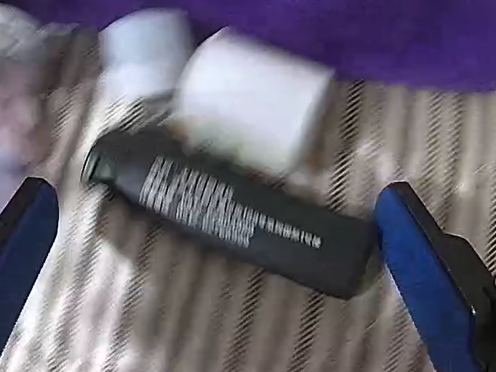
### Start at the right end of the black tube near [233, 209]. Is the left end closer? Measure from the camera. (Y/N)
N

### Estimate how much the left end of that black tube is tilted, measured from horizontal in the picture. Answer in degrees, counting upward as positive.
27

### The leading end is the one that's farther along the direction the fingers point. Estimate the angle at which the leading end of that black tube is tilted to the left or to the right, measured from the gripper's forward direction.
63° left.

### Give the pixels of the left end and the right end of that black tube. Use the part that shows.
[98, 135] and [371, 274]

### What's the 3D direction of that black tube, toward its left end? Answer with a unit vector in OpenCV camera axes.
(-0.88, -0.44, 0.20)

